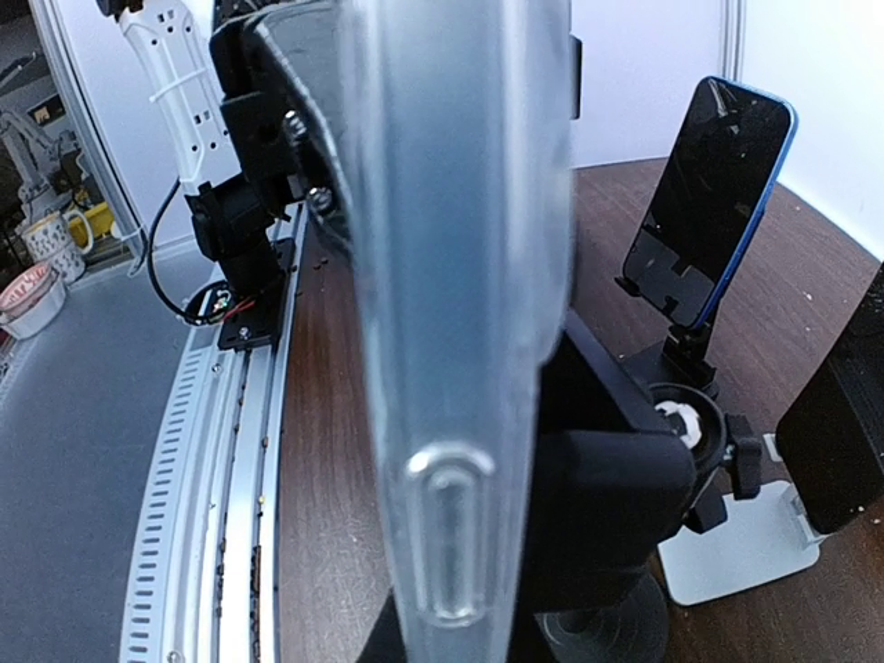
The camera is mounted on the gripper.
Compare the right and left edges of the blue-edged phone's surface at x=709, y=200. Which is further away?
Left.
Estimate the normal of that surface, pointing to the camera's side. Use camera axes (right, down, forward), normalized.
[-0.89, 0.06, -0.45]
